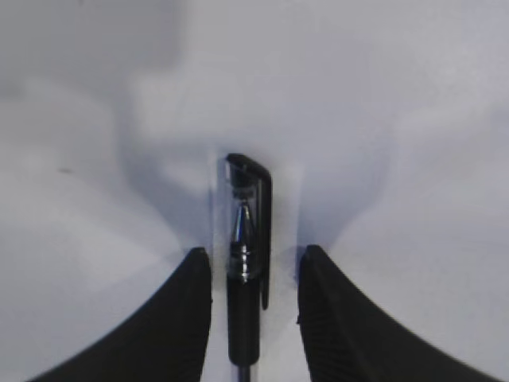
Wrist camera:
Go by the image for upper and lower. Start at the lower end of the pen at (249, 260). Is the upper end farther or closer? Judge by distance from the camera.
Closer.
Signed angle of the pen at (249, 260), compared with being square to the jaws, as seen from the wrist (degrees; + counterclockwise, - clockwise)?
-3
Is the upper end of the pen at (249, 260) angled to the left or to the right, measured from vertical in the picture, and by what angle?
Right by 3°.
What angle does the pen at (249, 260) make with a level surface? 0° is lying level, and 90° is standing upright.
4°.
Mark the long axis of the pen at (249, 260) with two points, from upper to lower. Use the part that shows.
(255, 154) and (242, 381)
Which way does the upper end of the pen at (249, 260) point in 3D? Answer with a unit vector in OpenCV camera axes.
[0.06, -0.96, -0.28]
